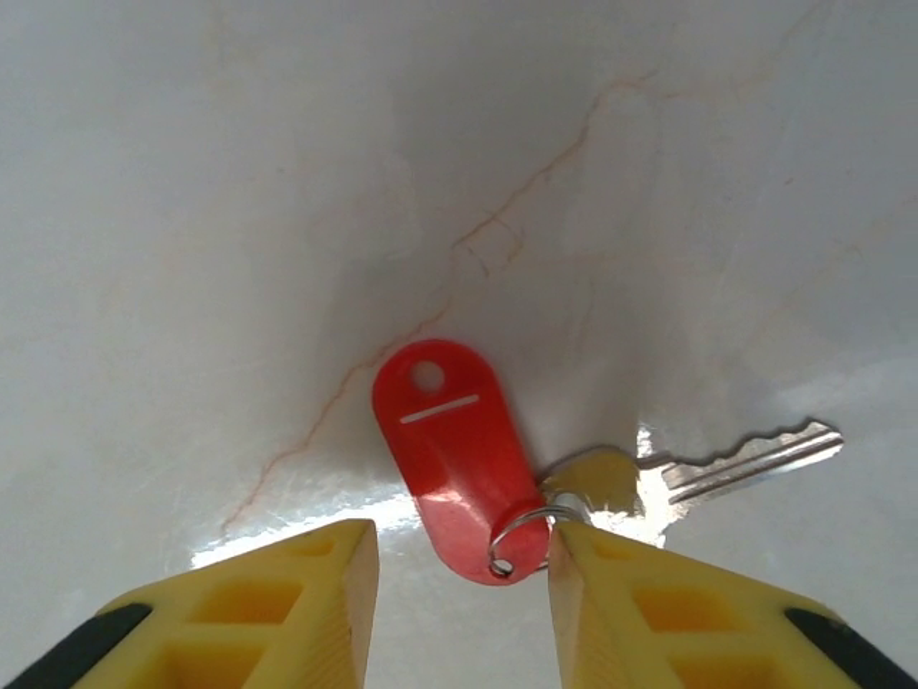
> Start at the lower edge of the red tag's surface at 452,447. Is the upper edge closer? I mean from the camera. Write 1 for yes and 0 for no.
1
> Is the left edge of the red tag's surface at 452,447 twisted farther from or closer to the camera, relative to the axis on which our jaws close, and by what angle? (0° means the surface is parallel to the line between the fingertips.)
farther by 3°
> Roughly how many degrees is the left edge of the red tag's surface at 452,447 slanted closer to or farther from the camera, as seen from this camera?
farther by 5°
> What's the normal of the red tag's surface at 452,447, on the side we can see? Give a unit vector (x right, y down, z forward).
(-0.06, 0.30, -0.95)
